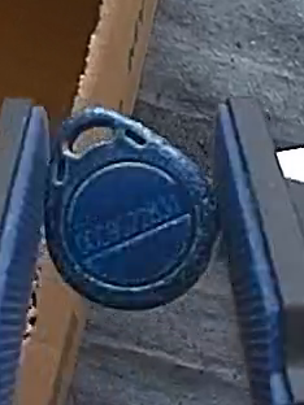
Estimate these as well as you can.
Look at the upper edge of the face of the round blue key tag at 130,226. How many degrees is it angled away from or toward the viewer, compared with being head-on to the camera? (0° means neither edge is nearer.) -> 9° toward.
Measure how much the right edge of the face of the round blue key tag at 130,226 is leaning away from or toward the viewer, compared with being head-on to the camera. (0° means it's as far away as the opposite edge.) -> 2° away.
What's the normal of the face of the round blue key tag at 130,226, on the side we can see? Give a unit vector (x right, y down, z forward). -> [0.06, 0.13, -0.99]
